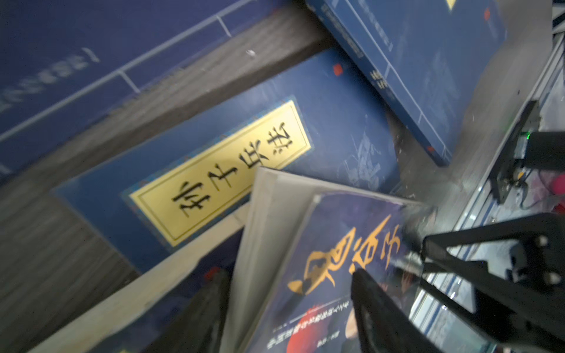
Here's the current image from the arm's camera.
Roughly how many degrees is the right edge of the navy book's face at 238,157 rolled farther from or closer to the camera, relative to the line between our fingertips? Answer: 29 degrees farther from the camera
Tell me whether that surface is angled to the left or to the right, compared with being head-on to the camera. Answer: To the right
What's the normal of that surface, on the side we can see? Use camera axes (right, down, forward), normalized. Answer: x=0.47, y=0.16, z=-0.87
